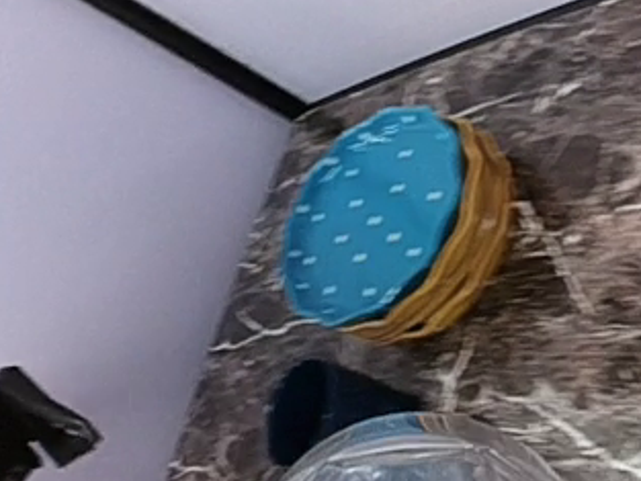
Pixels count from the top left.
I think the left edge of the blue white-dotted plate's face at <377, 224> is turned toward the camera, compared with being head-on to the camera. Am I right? no
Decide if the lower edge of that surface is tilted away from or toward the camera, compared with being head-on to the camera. toward
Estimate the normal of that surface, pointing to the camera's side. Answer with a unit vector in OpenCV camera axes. [-0.73, -0.39, -0.56]
